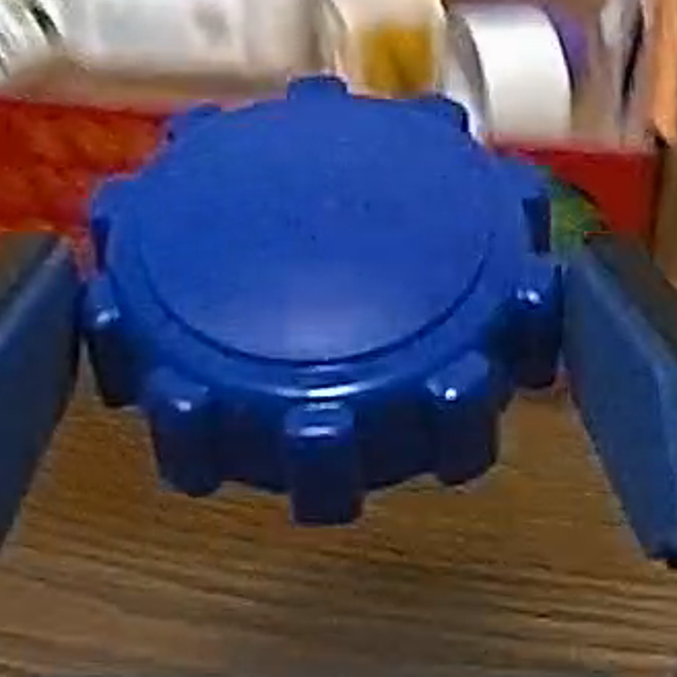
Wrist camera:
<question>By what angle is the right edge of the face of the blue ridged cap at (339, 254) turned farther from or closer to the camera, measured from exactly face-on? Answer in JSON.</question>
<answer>{"direction": "closer", "degrees": 3}</answer>
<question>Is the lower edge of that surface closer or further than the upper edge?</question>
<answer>closer</answer>
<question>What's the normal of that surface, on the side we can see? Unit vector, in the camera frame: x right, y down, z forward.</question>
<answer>[-0.04, -0.57, -0.82]</answer>
